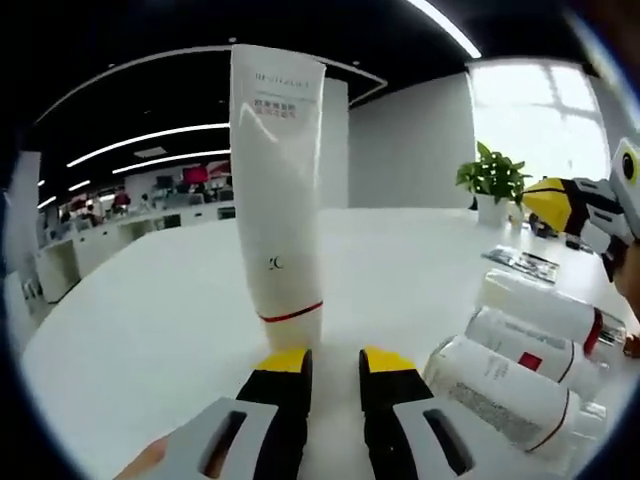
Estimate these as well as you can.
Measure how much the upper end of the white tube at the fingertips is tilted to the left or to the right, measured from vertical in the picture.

1° left

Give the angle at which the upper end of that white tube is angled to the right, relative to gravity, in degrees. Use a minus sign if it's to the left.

0

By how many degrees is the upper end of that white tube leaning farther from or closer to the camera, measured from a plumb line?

1° farther

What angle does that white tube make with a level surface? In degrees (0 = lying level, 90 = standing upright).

88°

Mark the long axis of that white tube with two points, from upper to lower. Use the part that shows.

284,41 and 291,352

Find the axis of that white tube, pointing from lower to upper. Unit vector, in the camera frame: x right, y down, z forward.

x=-0.02, y=-0.98, z=-0.20

